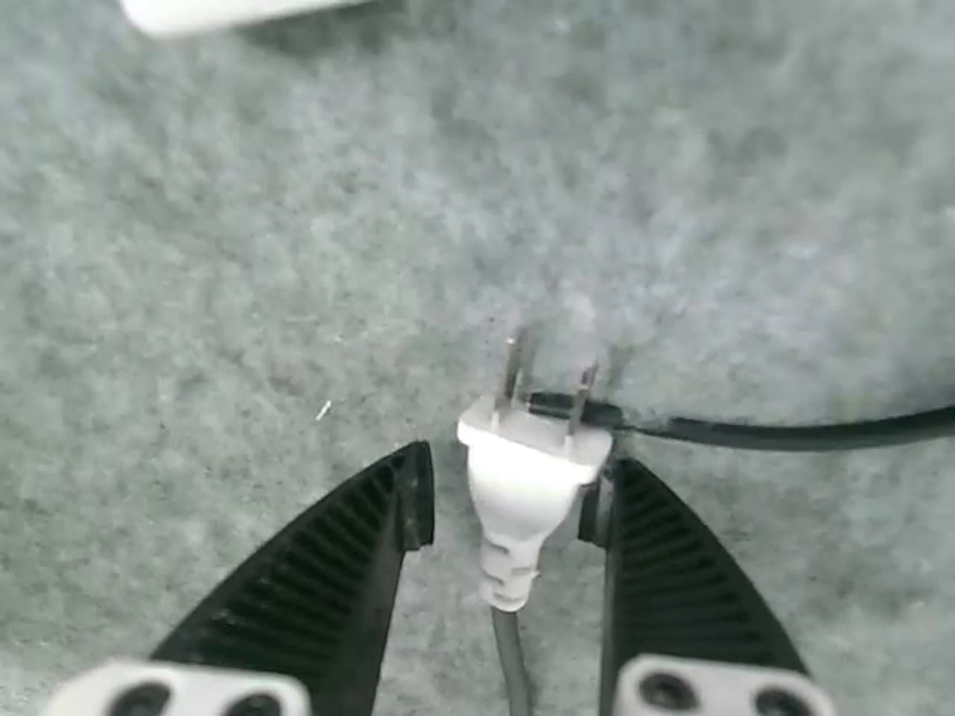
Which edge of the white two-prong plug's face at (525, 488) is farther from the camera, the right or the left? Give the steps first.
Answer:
Normal (right, down, forward): (-0.22, 0.43, -0.87)
Result: The left edge.
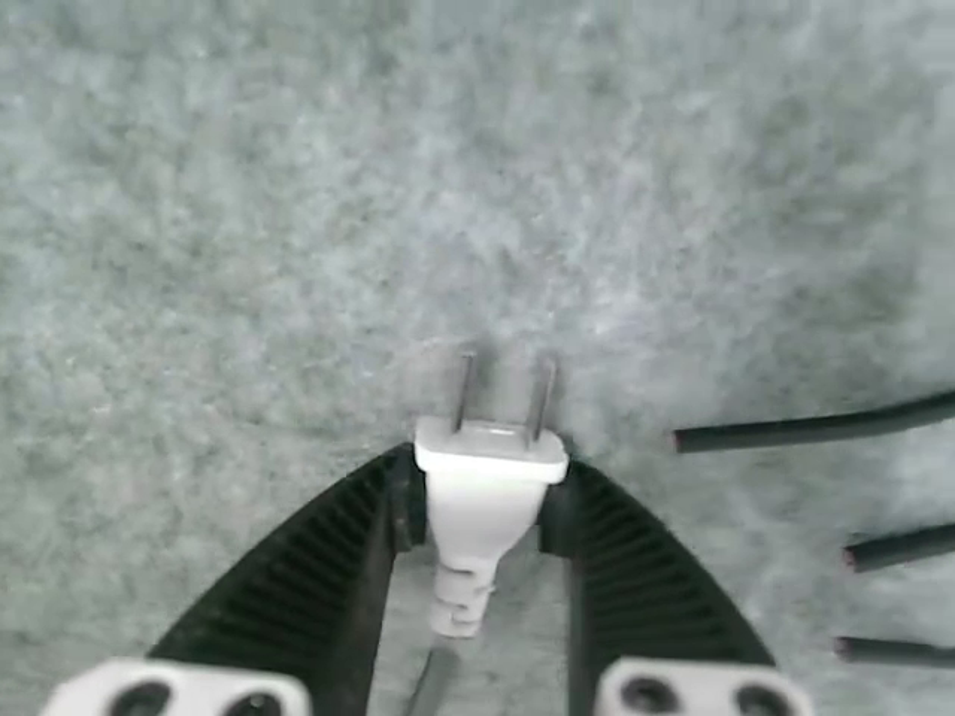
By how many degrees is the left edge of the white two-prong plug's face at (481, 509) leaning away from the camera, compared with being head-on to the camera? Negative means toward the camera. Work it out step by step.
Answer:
Normal (right, down, forward): (0.00, 0.52, -0.86)
Result: -1
